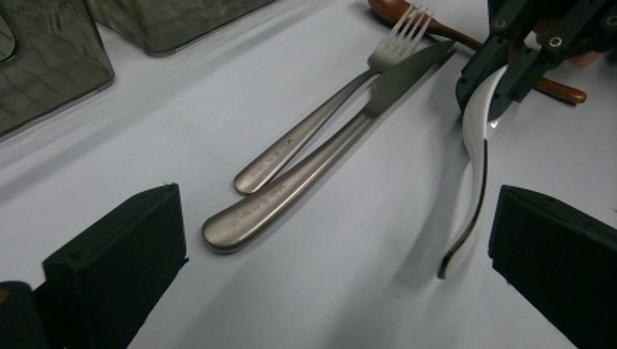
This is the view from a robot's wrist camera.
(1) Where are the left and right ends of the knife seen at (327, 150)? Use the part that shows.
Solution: (217, 255) and (448, 36)
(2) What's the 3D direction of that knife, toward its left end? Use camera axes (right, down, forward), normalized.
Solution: [-0.61, 0.59, -0.53]
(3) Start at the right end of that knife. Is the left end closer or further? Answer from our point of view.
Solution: Closer
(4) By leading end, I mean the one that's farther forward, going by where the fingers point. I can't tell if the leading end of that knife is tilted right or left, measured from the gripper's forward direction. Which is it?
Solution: Right
